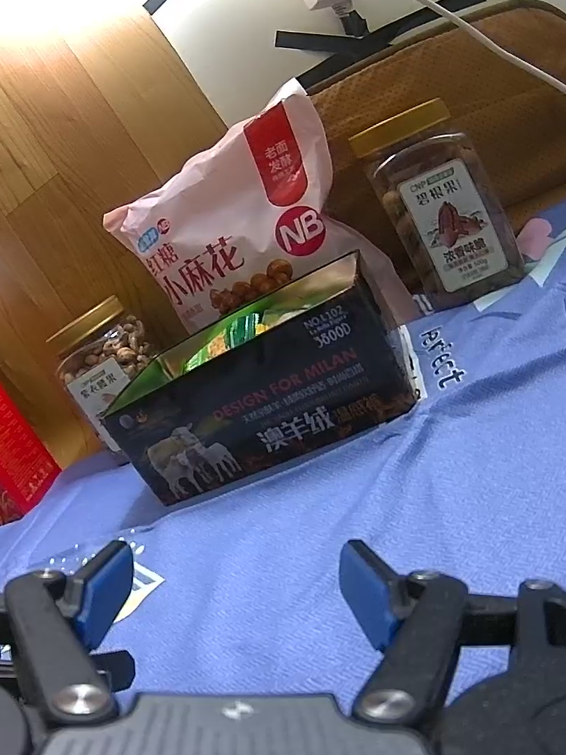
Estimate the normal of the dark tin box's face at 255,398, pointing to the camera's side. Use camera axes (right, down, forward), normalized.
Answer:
(-0.14, 0.38, -0.91)
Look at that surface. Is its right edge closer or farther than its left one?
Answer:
Closer.
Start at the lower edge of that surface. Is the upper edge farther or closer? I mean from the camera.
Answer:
Closer.
